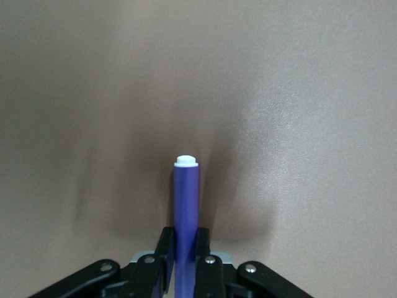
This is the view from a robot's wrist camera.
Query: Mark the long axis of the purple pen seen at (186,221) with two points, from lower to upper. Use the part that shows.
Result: (184,297) and (187,155)
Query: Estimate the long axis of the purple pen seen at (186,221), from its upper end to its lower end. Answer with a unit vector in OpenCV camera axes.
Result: [-0.02, 0.99, 0.10]
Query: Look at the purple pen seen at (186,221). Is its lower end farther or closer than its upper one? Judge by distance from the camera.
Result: farther
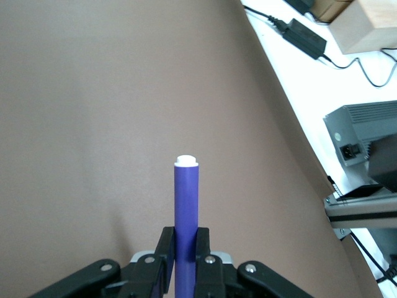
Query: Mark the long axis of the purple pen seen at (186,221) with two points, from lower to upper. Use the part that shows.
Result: (184,297) and (187,155)
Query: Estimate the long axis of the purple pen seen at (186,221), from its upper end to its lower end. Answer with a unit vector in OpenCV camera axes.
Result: [-0.02, 1.00, -0.01]
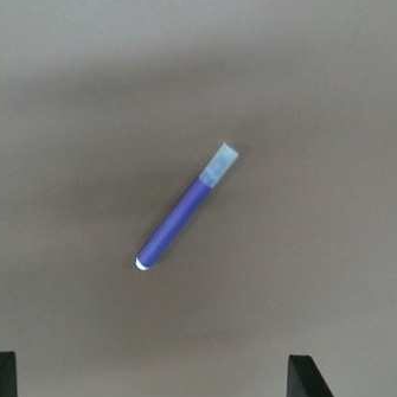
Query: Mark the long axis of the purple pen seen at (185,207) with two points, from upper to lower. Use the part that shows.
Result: (232,148) and (138,268)
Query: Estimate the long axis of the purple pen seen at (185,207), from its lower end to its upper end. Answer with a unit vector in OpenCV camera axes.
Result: [0.60, -0.76, -0.24]
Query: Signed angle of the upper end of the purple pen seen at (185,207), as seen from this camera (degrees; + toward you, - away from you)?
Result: 16
